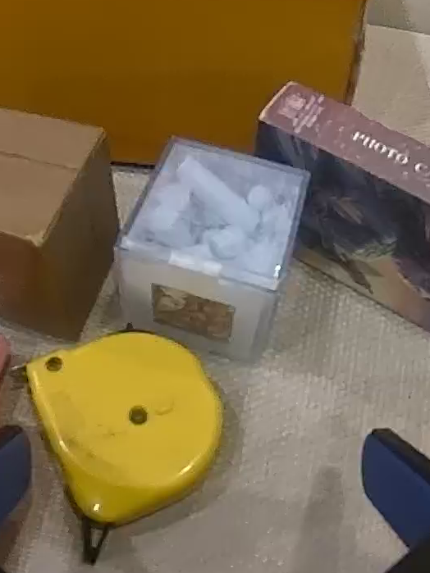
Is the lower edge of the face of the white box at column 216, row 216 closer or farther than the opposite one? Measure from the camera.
closer
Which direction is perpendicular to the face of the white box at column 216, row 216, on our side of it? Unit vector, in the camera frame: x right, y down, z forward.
(0.06, -0.53, -0.84)
